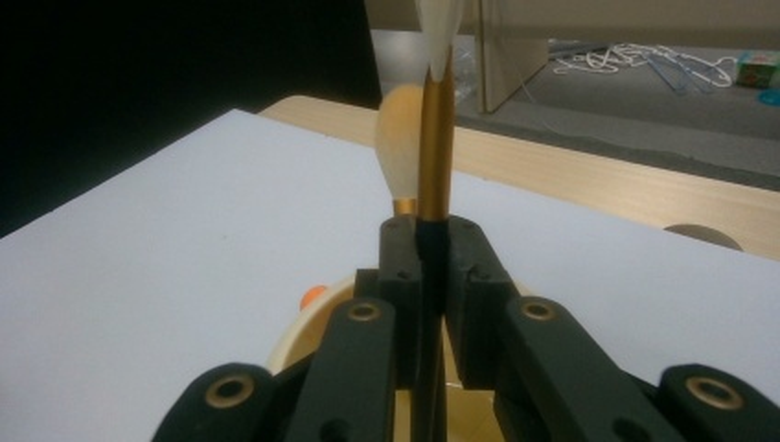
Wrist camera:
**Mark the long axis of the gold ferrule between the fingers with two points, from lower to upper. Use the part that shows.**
(429, 220) and (444, 55)

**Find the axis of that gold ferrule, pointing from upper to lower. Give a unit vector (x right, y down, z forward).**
x=-0.04, y=0.90, z=0.43

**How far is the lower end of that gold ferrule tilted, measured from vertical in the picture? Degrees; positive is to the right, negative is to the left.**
-5

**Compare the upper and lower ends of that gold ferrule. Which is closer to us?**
upper

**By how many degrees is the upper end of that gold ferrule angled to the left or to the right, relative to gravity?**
12° right

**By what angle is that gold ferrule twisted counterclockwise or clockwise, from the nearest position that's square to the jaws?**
2° CW

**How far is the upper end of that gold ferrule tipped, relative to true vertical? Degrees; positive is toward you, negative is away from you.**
-16

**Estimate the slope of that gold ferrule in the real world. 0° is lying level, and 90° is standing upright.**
70°

